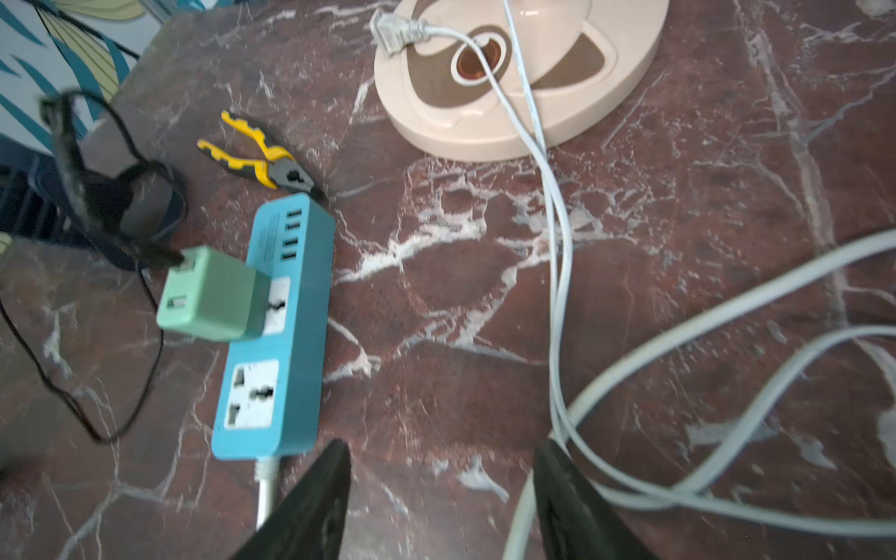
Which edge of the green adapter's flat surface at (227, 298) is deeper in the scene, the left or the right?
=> right
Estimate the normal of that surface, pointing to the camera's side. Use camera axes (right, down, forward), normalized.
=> [0.97, -0.12, -0.22]
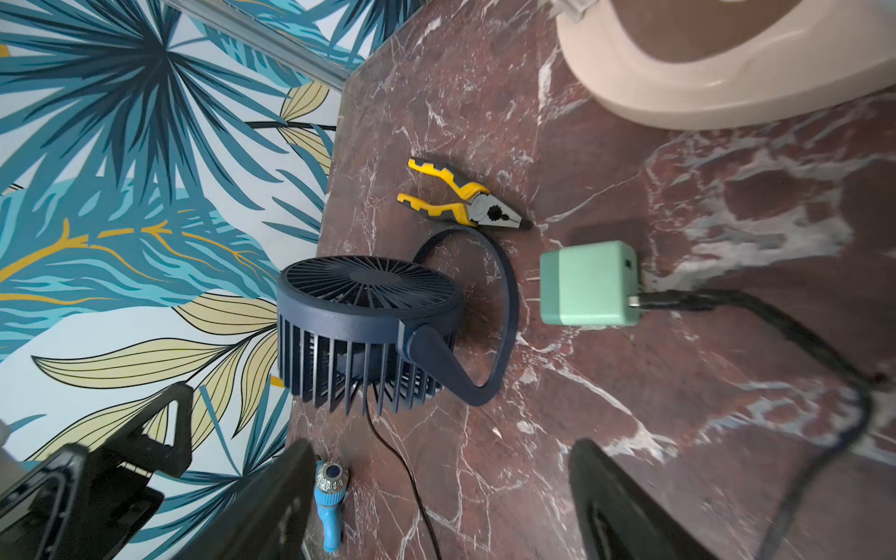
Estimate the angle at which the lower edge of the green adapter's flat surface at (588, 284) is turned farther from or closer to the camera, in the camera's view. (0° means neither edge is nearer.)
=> 6° closer
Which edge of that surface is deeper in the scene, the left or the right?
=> left
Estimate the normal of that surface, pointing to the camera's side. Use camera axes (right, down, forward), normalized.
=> [-0.71, -0.11, -0.70]
